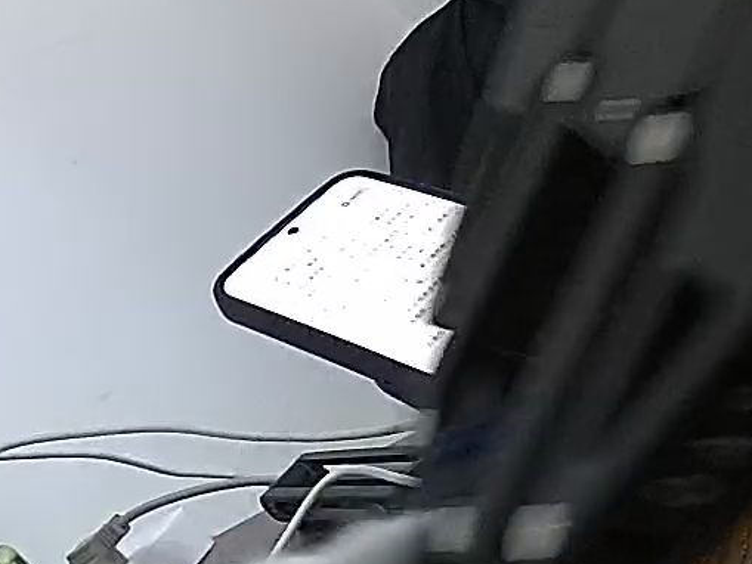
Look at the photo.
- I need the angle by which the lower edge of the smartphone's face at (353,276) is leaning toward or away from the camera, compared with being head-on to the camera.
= toward the camera by 51°
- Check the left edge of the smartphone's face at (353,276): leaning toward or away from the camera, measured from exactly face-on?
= away from the camera
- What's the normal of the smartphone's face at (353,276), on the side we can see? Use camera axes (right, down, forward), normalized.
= [-0.19, -0.76, -0.63]
